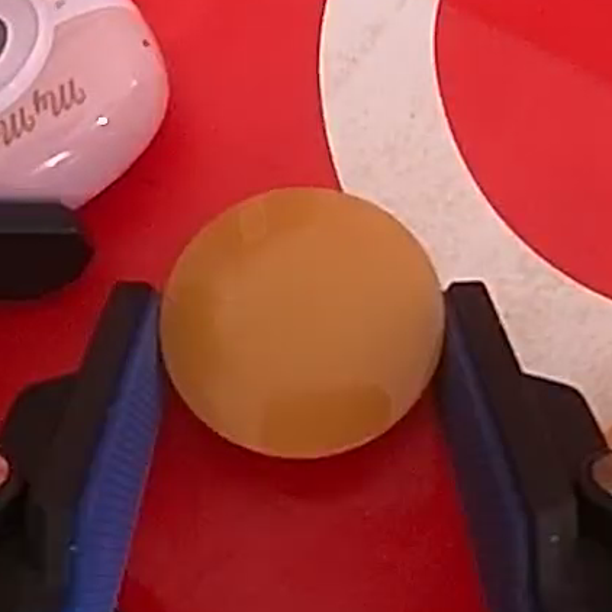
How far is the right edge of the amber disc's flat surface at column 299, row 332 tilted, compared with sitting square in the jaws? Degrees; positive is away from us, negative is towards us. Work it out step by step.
Normal (right, down, forward): x=-0.09, y=-0.28, z=-0.95
Line between the fingertips: x=1.00, y=0.00, z=0.02
Result: -6
